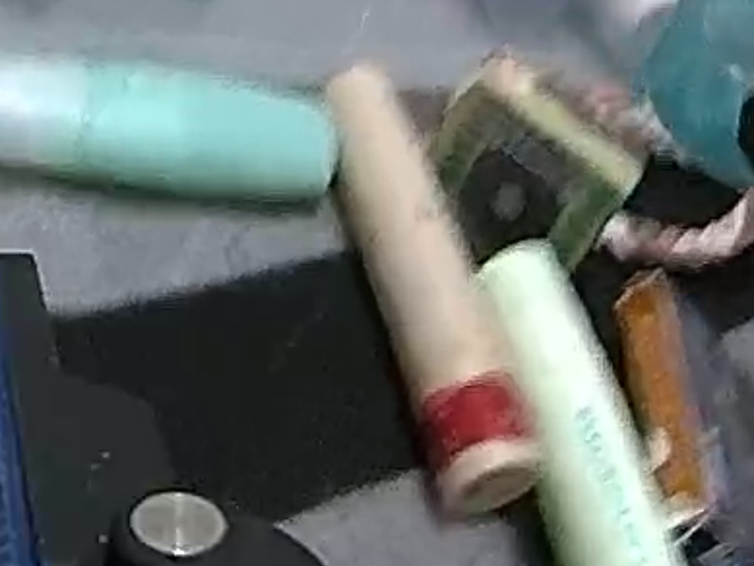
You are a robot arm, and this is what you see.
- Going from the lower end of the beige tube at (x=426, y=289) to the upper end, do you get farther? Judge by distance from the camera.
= Yep
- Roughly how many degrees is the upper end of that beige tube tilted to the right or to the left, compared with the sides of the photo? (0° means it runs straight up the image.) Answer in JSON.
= {"direction": "left", "degrees": 21}
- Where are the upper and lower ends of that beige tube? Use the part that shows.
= (x=339, y=73) and (x=502, y=506)
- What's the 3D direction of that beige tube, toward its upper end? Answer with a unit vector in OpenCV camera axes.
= (-0.29, -0.77, 0.57)
